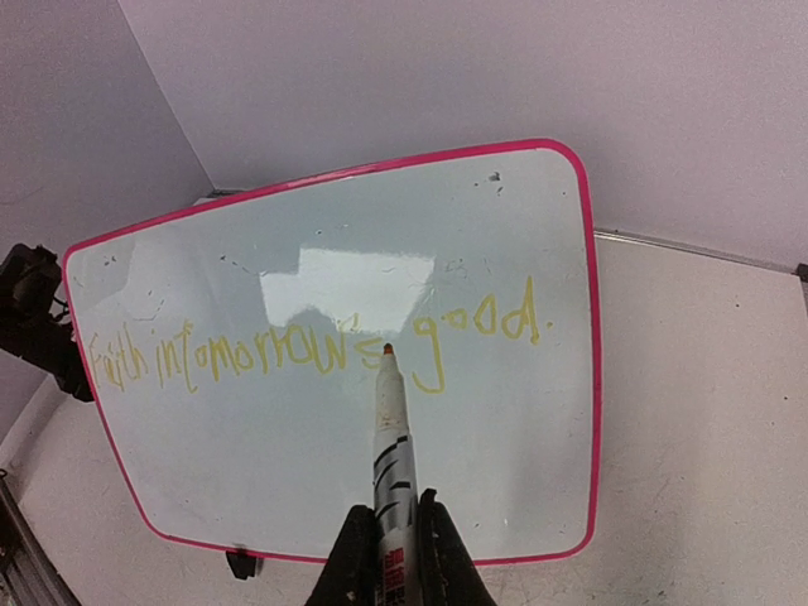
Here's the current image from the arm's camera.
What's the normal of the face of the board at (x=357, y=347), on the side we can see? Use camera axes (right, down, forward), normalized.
[-0.13, 0.28, -0.95]

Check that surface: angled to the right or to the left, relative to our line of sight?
Left

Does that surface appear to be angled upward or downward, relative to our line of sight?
Down

